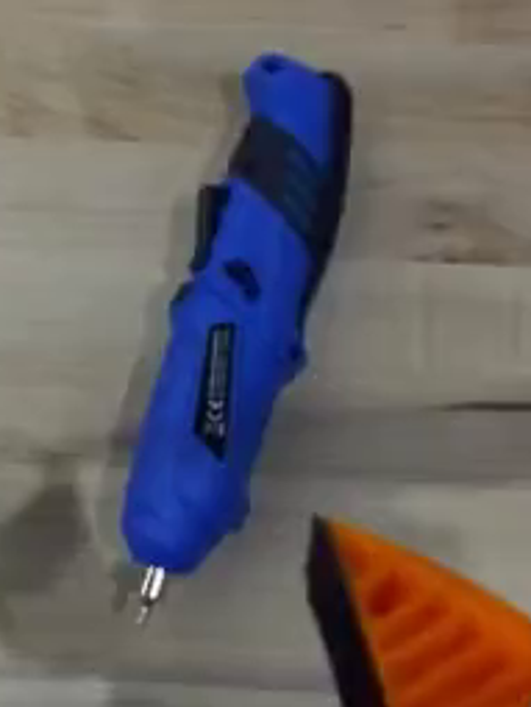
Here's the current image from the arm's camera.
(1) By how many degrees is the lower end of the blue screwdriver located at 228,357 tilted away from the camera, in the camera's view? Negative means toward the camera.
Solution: -12
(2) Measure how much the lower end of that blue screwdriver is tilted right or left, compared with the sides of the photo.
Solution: Left by 19 deg
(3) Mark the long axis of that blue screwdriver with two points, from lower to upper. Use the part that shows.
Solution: 139,621 and 326,66
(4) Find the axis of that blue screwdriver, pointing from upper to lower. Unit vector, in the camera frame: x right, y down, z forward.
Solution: x=-0.30, y=0.93, z=-0.21
